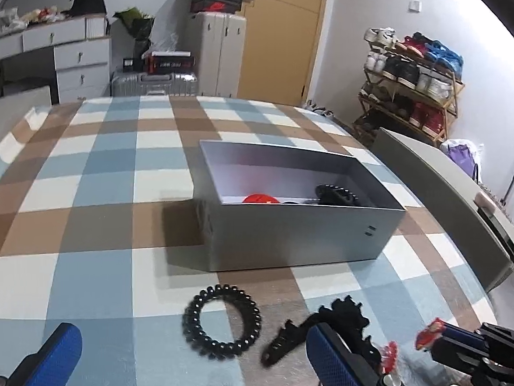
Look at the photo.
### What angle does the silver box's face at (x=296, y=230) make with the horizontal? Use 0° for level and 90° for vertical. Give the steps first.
Normal (right, down, forward): x=0.30, y=0.57, z=-0.77
Up: x=0.23, y=-0.82, z=-0.53
Result: 89°

